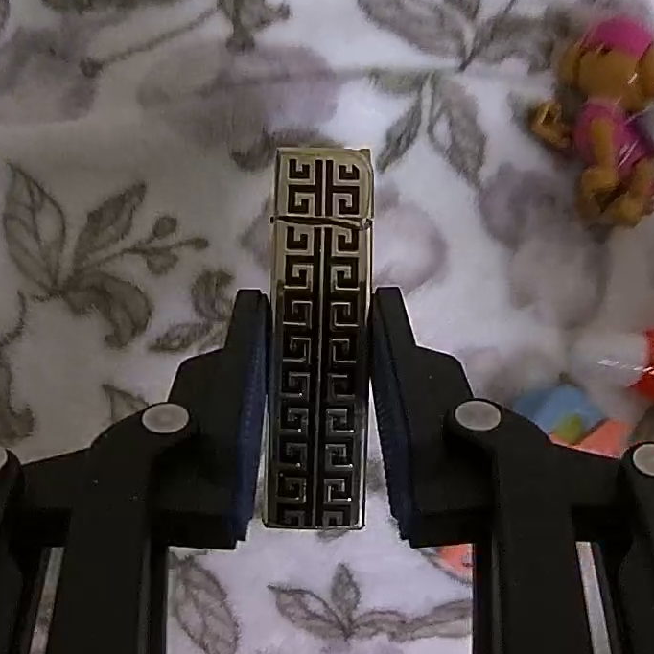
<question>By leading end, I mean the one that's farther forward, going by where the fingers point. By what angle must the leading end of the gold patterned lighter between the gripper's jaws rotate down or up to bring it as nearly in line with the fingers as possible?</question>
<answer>turn it 57° down</answer>
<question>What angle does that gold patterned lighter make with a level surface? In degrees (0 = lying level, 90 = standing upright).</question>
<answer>4°</answer>
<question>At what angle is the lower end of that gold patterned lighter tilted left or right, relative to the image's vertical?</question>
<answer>3° left</answer>
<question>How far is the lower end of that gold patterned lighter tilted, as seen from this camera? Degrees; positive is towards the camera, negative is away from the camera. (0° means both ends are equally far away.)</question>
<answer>0</answer>
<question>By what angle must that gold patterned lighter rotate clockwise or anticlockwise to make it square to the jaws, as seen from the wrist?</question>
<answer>turn it 3° anticlockwise</answer>
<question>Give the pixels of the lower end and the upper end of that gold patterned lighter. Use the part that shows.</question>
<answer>310,528 and 327,148</answer>
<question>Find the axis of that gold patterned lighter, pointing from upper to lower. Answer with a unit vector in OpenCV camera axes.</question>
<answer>(-0.04, 1.00, -0.02)</answer>
